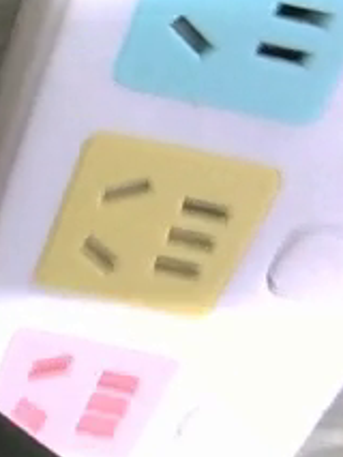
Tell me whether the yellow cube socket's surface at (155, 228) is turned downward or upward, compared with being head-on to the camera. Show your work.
Normal (right, down, forward): (0.19, 0.53, -0.82)
Result: down
